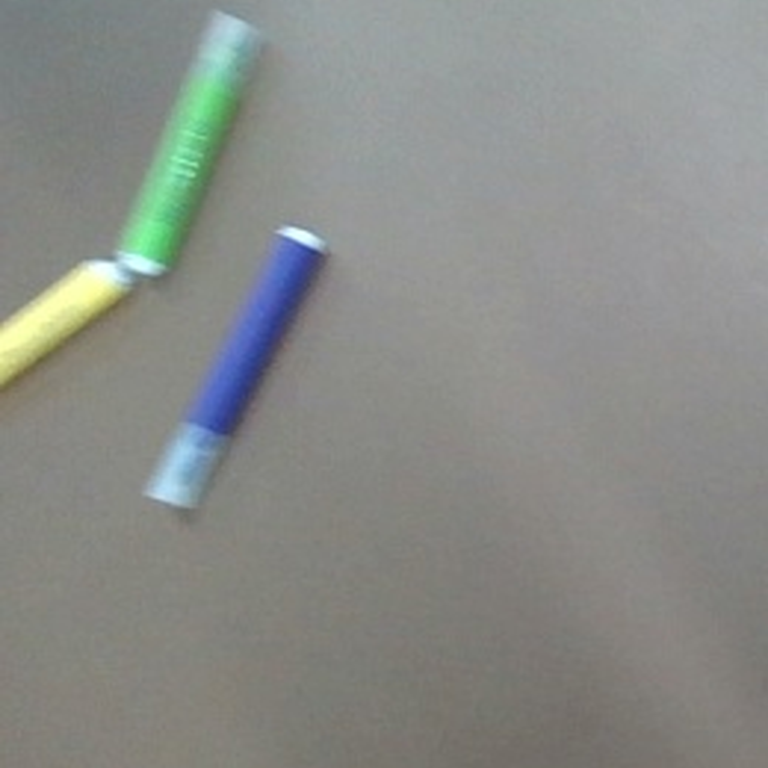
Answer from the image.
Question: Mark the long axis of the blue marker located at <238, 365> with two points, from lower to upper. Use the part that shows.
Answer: <165, 502> and <310, 232>

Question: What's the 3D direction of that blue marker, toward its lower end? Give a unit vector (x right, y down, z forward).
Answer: x=-0.44, y=0.90, z=-0.05

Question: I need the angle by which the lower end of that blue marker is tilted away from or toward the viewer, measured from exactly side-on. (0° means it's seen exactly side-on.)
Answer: toward the viewer by 1°

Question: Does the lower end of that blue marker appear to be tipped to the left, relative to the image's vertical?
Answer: yes

